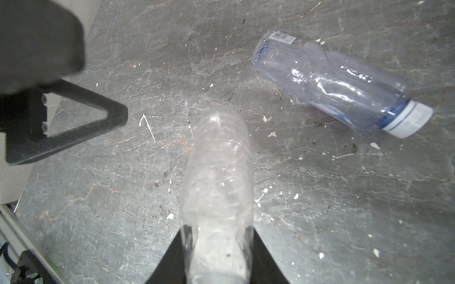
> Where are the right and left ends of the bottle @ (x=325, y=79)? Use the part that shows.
(x=421, y=127) and (x=256, y=44)
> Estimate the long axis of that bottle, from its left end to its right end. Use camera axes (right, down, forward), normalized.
x=0.73, y=0.60, z=-0.33
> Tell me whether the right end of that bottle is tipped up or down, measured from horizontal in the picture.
Down.
